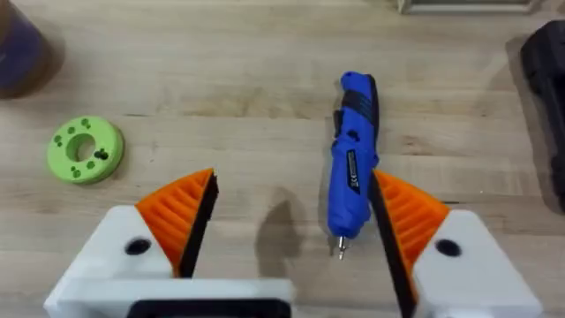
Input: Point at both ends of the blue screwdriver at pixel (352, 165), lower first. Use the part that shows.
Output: (341, 259) and (363, 72)
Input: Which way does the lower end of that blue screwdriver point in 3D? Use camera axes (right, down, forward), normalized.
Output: x=-0.18, y=0.94, z=-0.28
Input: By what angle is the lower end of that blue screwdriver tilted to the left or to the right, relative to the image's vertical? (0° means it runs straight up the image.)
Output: 7 deg to the left.
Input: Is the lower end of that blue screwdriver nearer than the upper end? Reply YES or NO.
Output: YES
